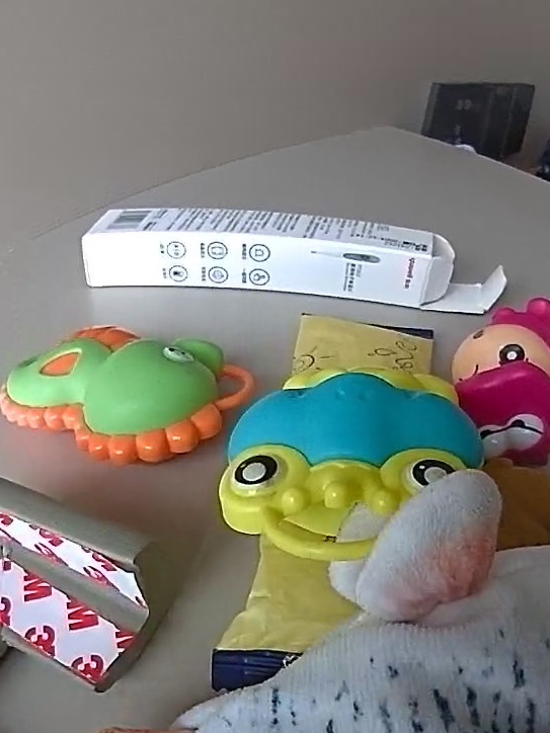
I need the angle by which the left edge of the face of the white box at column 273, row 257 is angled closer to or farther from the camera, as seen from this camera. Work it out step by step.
Normal (right, down, forward): (-0.20, 0.56, -0.81)
Result: 13 deg farther
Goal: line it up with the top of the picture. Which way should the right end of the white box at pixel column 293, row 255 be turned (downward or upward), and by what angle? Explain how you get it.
Ends: right column 503, row 292; left column 81, row 247
Result: turn it 6 deg up
